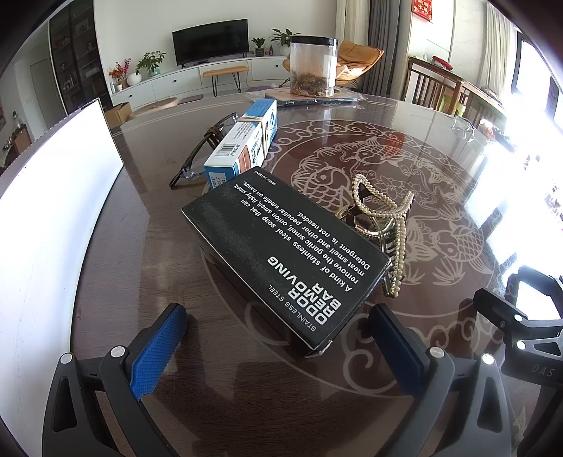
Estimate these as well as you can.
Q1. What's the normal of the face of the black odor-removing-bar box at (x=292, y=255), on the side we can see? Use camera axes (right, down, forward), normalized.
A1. x=0.02, y=-0.63, z=-0.78

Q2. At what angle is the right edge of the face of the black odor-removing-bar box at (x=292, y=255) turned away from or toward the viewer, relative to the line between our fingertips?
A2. toward by 1°

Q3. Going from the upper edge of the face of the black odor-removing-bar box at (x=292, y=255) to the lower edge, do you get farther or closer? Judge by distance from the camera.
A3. closer

